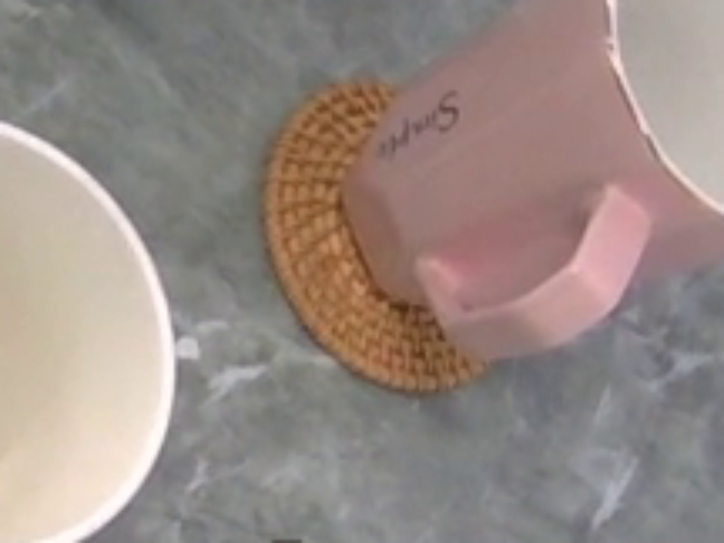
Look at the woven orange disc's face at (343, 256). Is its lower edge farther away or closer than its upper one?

Closer

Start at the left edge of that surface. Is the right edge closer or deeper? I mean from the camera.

Deeper

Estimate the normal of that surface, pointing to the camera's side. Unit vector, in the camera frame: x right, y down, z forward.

x=0.62, y=-0.30, z=-0.72

